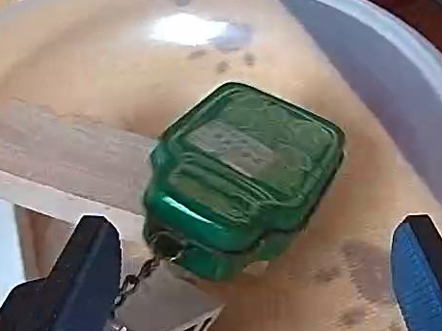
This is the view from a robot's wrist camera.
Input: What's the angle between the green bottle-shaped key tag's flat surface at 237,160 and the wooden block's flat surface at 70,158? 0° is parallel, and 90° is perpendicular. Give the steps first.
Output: Normal (right, down, forward): x=0.16, y=-0.61, z=-0.78
Other normal: x=-0.02, y=-0.62, z=-0.78
Result: 10°.
